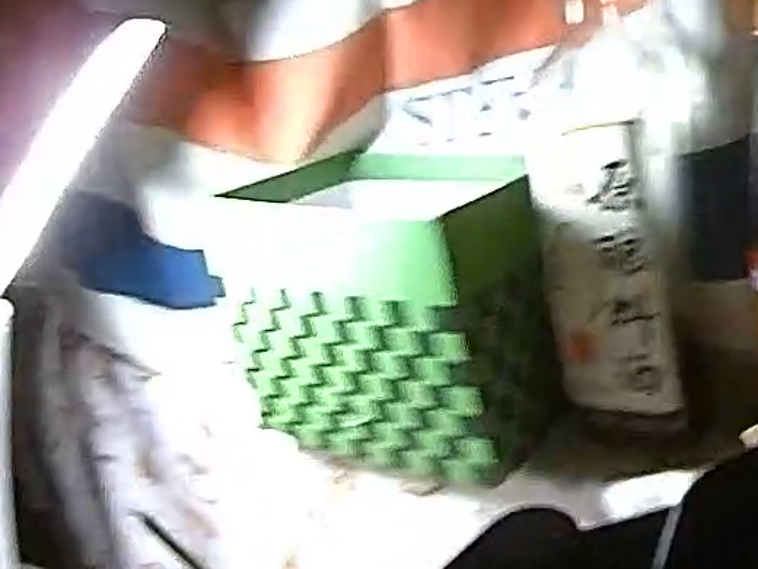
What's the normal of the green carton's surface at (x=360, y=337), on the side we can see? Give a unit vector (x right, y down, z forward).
x=-0.63, y=0.34, z=-0.70
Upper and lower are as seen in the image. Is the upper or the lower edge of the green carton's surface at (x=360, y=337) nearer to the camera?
the upper edge
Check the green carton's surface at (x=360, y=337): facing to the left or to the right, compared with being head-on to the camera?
to the left
